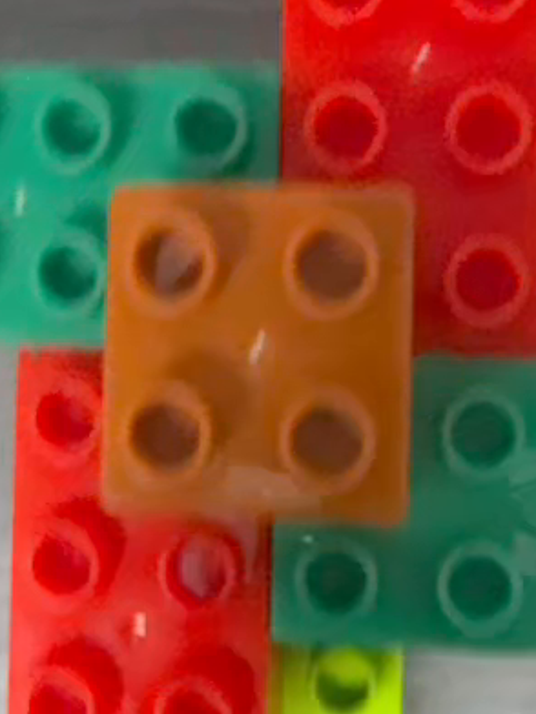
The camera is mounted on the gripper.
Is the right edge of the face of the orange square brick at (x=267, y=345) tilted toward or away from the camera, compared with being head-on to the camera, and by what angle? 6° toward the camera
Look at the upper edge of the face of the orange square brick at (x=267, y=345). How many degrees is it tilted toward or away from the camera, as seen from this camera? 0°
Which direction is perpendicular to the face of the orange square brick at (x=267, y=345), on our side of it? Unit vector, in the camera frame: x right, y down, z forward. [-0.11, 0.01, -0.99]
